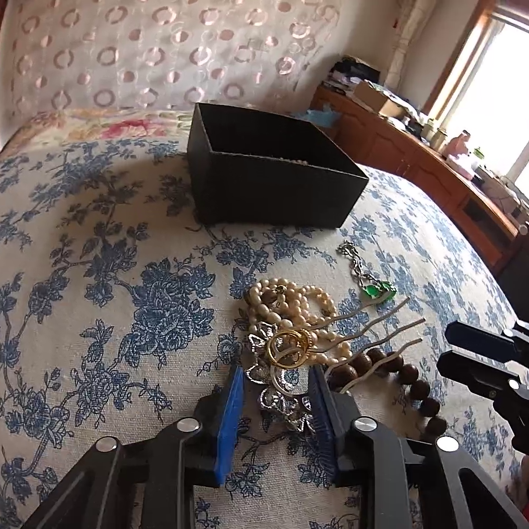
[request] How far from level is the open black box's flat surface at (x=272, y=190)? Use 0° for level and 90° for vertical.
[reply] 90 degrees
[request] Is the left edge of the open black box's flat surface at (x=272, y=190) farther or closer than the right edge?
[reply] closer
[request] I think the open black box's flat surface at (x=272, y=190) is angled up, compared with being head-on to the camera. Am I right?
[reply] no
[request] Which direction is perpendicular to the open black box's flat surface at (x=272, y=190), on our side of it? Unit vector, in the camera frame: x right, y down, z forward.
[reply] (0.28, 0.75, -0.61)
